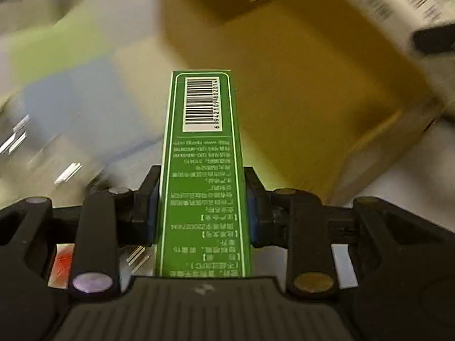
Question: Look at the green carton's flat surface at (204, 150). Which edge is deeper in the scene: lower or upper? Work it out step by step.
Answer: Normal (right, down, forward): [0.00, -0.56, -0.83]
Result: upper

